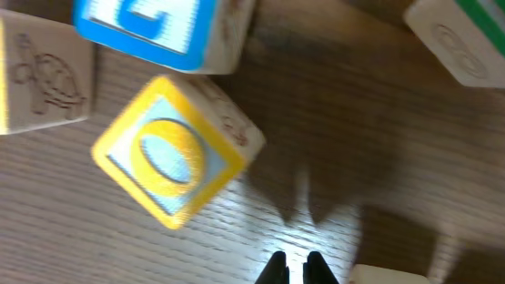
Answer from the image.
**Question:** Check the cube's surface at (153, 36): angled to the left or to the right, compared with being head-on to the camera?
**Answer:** Left.

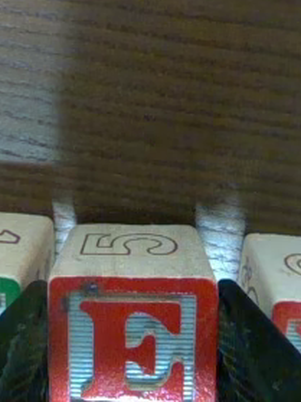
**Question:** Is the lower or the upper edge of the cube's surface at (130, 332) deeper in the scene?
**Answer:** Lower.

